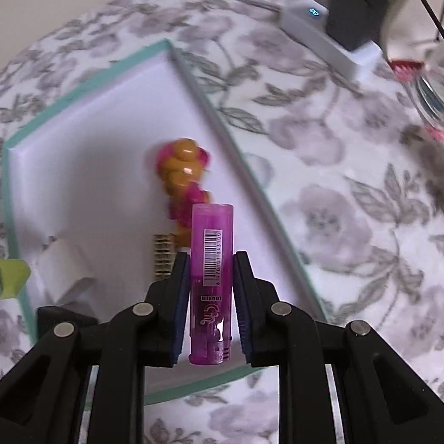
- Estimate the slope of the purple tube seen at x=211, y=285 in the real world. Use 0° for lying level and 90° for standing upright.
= 5 degrees
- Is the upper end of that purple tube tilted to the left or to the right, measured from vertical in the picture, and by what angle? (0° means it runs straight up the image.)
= 2 degrees to the right
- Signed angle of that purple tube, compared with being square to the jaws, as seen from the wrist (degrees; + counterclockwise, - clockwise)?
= -1
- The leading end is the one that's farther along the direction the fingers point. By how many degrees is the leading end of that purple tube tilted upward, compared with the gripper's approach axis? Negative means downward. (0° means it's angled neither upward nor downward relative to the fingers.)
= 63
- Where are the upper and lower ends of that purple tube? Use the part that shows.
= x=213, y=204 and x=209, y=365
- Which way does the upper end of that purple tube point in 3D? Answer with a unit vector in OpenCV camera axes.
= x=0.02, y=-1.00, z=0.09
